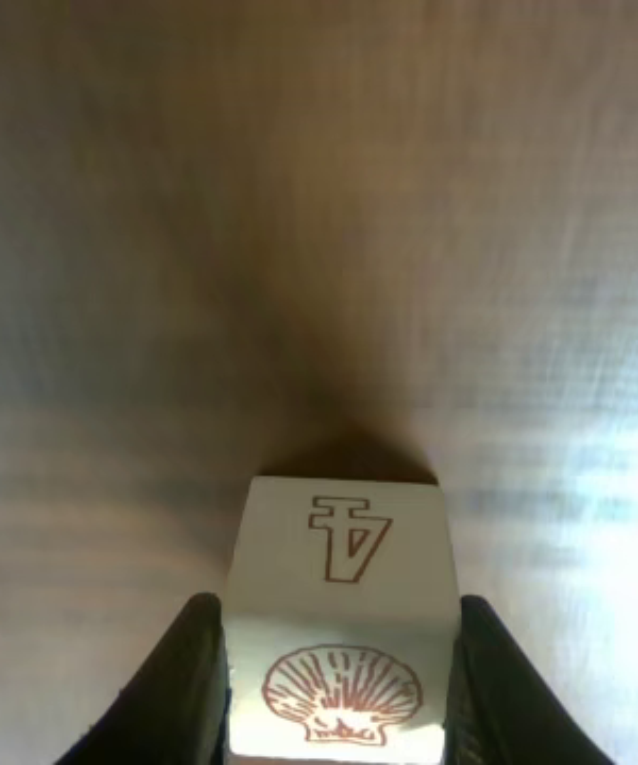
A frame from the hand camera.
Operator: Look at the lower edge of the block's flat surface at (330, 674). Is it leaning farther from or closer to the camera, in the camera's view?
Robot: farther from the camera
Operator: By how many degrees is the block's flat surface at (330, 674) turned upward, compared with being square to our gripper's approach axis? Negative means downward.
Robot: -1
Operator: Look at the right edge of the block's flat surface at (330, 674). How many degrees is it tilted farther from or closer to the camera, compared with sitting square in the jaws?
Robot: closer to the camera by 3 degrees
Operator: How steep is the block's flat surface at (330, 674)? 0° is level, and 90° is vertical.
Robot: 3 degrees
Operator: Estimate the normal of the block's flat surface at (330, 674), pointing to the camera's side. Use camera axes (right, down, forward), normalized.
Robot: x=-0.08, y=0.43, z=-0.90
